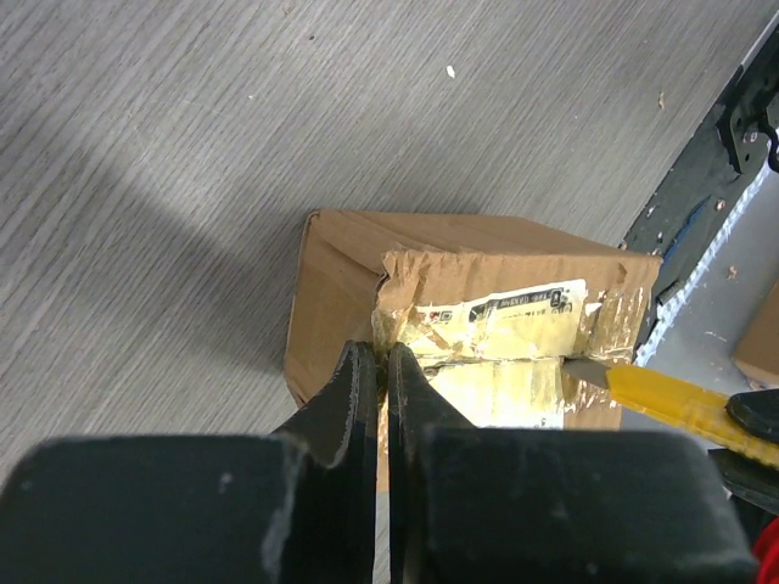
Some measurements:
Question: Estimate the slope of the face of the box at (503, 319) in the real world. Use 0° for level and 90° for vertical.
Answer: 7°

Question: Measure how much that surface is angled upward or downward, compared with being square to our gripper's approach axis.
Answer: up by 32°

